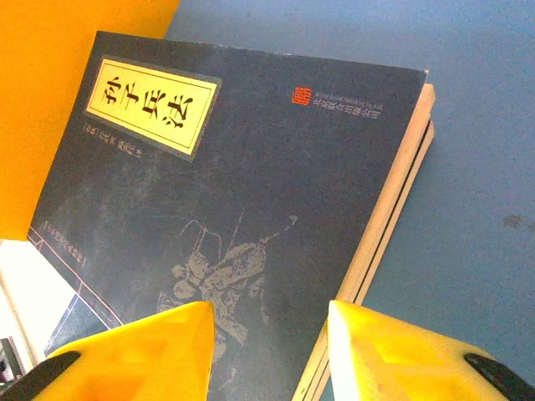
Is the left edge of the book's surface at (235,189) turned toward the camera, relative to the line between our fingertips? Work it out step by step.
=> Normal (right, down, forward): x=-0.53, y=-0.15, z=-0.84
Line between the fingertips: x=1.00, y=0.01, z=0.00
Result: nope
